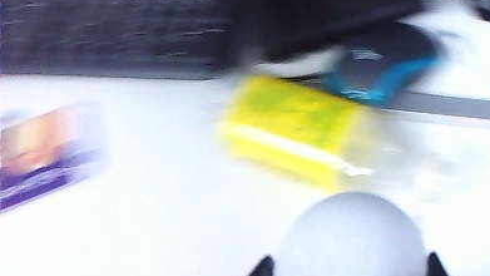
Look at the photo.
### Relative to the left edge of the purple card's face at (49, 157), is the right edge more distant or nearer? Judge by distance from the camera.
Nearer

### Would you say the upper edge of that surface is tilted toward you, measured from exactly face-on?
No

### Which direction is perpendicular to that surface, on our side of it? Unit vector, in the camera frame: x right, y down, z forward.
(-0.26, -0.44, -0.86)

